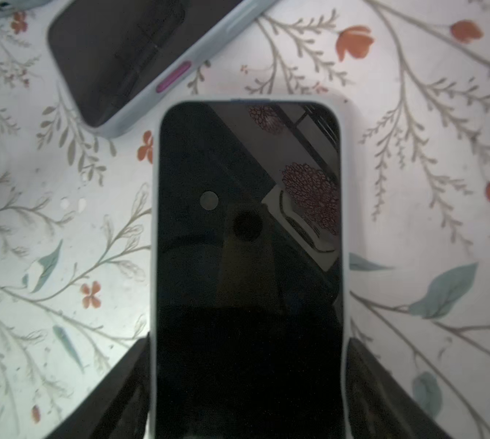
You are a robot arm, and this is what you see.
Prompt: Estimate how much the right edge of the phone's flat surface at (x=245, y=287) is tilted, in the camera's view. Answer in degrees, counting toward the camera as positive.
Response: 2

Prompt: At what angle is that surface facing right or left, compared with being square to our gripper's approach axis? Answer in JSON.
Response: {"direction": "left", "degrees": 2}

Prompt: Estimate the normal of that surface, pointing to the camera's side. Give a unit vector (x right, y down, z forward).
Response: [-0.04, -0.06, -1.00]

